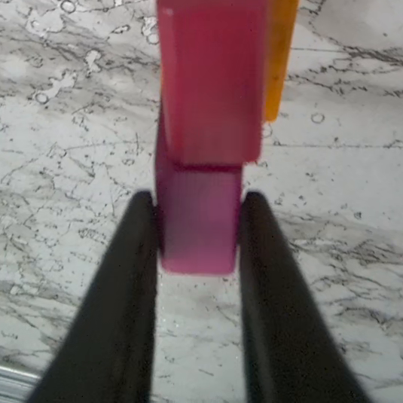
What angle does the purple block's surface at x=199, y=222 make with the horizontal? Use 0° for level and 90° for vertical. 9°
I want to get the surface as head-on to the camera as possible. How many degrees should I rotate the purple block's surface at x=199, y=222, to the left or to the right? 0°
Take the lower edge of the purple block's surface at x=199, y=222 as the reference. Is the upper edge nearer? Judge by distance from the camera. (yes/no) yes
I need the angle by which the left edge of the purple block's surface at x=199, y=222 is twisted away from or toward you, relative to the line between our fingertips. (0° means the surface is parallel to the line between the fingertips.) 0°
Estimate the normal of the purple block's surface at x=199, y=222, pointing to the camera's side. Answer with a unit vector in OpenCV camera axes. [0.00, 0.75, -0.66]
